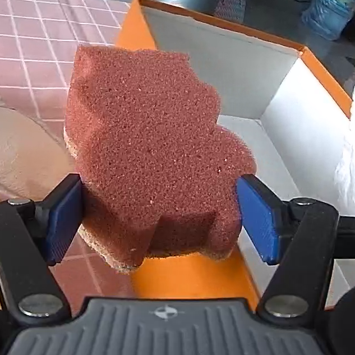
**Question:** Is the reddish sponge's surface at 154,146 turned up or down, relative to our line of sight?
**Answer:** up

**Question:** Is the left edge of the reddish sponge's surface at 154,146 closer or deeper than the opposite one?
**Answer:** closer

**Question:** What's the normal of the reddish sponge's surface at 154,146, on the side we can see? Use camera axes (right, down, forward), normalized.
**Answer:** (0.23, -0.61, -0.75)

